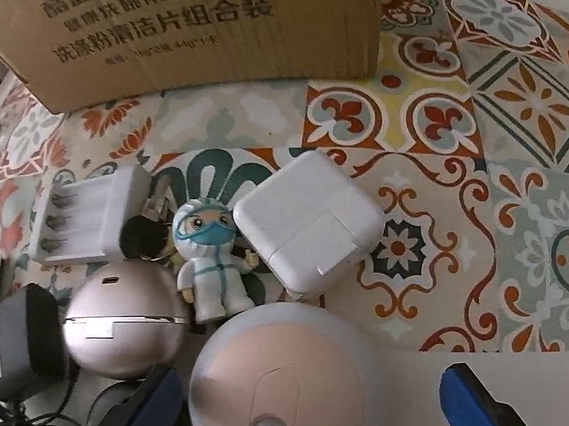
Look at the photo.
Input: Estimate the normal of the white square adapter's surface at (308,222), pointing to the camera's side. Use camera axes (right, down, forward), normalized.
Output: (-0.14, -0.41, -0.90)
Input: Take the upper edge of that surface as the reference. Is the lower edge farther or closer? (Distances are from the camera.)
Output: closer
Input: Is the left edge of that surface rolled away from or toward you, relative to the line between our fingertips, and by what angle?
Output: away from me by 5°
